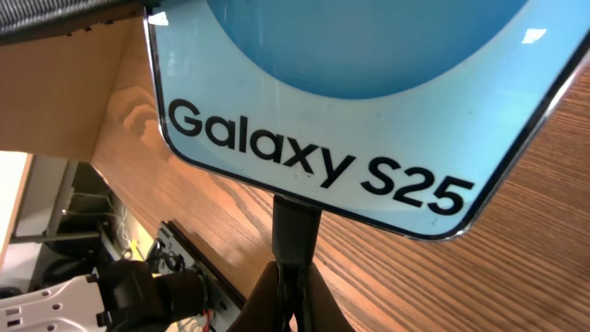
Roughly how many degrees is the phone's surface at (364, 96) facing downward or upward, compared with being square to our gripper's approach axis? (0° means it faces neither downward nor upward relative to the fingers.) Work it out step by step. Normal (right, down, forward): [-0.30, 0.47, -0.83]
Fingers: [0.00, -0.42, 0.91]
Result: down by 5°
